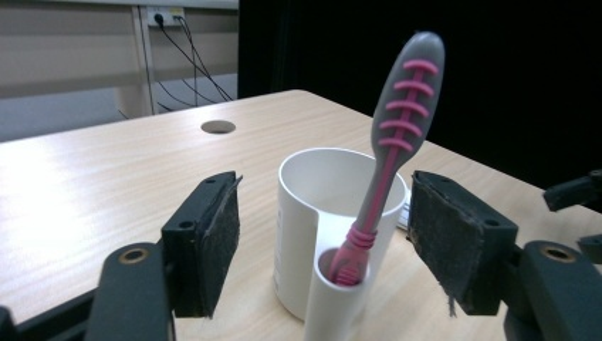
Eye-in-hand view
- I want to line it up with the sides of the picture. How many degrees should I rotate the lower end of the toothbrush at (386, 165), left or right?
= Turn it right by 21 degrees.
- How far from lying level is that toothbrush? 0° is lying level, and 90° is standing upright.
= 86 degrees.
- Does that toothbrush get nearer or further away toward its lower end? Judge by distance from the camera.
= Further away.
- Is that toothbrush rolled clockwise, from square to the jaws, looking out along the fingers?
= Yes.
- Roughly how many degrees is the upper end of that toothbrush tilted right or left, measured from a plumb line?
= Right by 4 degrees.
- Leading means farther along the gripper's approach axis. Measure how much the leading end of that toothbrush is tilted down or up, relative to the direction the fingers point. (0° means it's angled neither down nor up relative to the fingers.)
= Down by 75 degrees.
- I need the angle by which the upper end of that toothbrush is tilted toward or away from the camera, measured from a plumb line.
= 0 degrees.
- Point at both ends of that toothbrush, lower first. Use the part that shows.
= (341, 286) and (435, 33)
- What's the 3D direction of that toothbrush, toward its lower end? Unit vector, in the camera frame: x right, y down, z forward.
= (-0.17, 0.83, 0.53)
